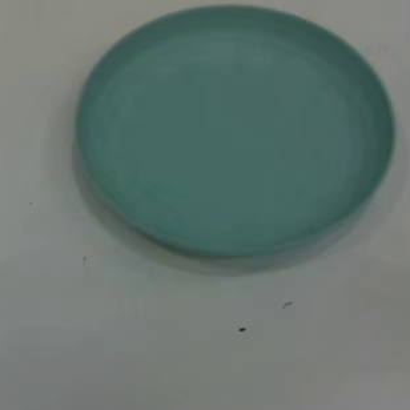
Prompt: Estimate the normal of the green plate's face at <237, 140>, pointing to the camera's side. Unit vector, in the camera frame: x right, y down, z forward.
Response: x=0.07, y=-0.58, z=-0.81

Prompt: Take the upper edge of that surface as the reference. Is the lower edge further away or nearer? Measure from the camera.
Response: Nearer

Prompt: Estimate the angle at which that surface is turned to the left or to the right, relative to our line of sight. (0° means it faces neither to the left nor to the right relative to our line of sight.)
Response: Right by 7 deg

